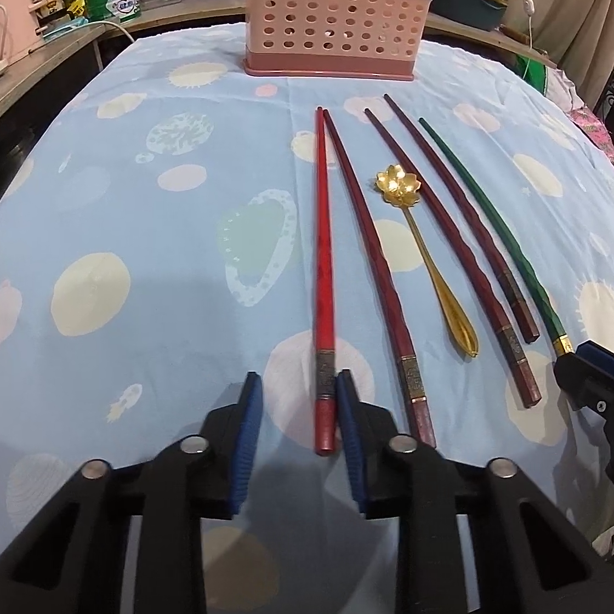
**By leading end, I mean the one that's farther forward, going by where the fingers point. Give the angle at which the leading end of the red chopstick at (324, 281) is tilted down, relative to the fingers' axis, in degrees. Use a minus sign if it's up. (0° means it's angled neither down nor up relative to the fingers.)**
-43

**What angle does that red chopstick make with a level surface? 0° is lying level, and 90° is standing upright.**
0°

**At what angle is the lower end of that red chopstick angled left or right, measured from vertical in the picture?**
right by 1°

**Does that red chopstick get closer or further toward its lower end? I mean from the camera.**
closer

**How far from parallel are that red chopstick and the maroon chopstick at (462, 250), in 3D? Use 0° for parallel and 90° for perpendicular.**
14°

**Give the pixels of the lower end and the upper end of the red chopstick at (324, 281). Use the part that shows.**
(324, 455) and (319, 107)

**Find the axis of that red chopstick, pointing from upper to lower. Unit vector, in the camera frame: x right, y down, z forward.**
(-0.02, 0.87, -0.49)

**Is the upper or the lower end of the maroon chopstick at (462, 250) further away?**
the upper end

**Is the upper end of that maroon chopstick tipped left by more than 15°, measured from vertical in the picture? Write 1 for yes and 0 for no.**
1

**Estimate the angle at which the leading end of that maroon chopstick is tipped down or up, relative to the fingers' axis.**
up by 43°

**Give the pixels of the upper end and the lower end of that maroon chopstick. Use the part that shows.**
(365, 109) and (533, 405)

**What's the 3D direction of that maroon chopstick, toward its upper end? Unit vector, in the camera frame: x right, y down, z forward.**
(-0.23, -0.85, 0.47)

